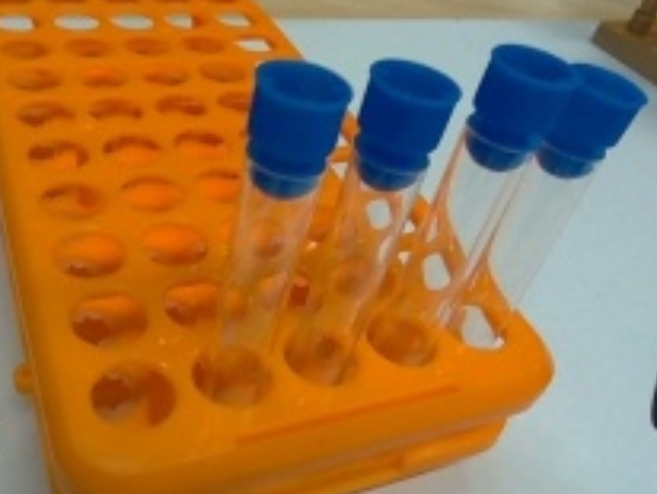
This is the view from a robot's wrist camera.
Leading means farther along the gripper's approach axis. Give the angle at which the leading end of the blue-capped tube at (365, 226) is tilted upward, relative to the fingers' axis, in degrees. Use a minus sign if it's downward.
-64

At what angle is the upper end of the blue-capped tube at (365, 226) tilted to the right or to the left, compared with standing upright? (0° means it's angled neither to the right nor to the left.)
0 deg

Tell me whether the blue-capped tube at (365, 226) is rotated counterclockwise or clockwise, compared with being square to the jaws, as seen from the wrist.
clockwise

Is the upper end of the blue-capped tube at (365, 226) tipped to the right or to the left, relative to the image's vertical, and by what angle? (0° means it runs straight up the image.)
20 deg to the right

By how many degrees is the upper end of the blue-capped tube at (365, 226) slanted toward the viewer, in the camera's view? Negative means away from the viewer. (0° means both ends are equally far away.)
40

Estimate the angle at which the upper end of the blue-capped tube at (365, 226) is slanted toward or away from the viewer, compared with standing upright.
1 deg toward the viewer

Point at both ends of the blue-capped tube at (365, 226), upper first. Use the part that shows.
(423, 65) and (310, 380)

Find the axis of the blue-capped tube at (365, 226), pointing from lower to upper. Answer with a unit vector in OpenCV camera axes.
x=0.23, y=-0.73, z=-0.64

